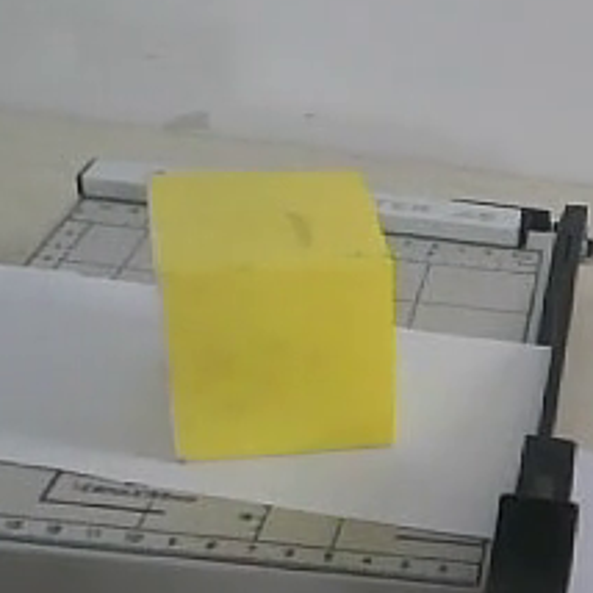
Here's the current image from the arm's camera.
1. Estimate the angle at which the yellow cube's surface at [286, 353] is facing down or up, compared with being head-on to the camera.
29 degrees down
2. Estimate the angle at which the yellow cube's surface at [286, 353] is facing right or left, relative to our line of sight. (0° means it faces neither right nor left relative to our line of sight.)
8 degrees right
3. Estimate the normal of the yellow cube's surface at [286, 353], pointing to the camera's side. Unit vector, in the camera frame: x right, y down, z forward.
(0.12, 0.45, -0.89)
